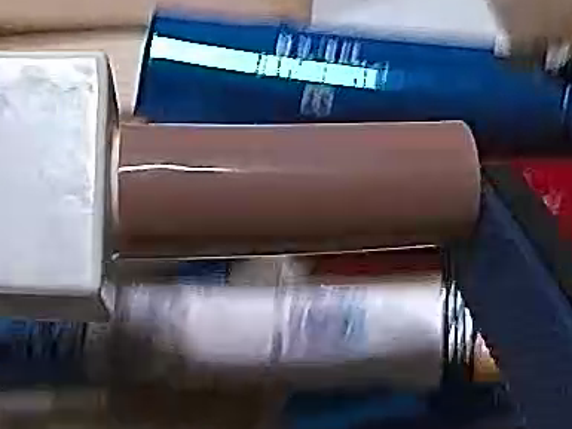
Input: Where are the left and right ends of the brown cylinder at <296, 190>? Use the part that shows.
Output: <112, 201> and <479, 172>
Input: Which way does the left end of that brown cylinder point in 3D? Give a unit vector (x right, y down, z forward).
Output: (-0.98, 0.07, -0.16)
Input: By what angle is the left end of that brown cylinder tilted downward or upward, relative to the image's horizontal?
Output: 5° down
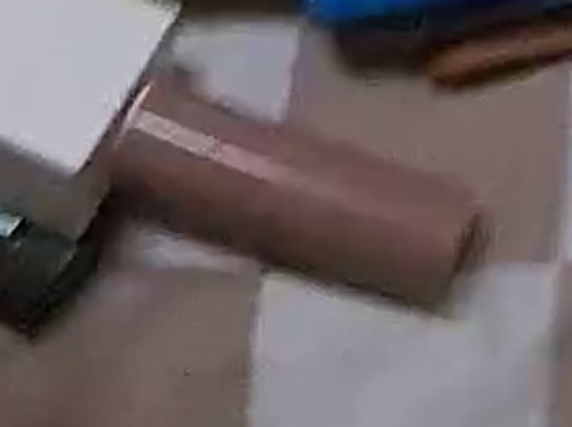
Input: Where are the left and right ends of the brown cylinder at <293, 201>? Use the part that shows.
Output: <120, 134> and <470, 257>
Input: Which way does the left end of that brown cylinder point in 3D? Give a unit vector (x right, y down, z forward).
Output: (-0.93, -0.36, 0.07)
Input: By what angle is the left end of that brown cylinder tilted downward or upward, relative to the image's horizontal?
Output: 19° up
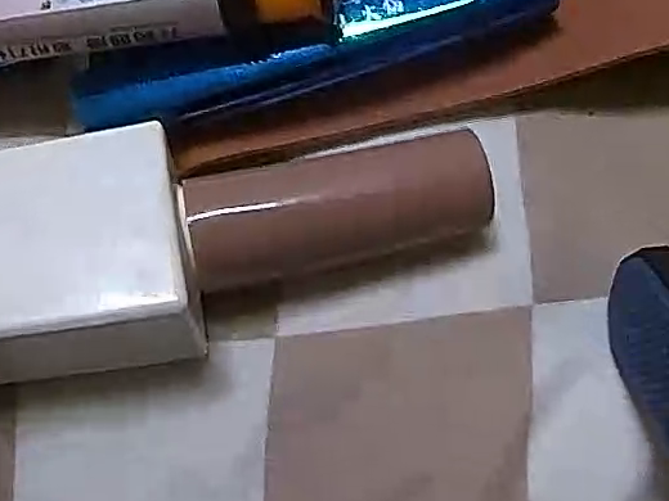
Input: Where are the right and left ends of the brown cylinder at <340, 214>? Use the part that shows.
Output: <492, 176> and <186, 246>
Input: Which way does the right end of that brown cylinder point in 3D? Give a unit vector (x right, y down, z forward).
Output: (0.97, -0.22, 0.08)
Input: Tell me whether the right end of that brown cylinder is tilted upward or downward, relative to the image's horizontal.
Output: up
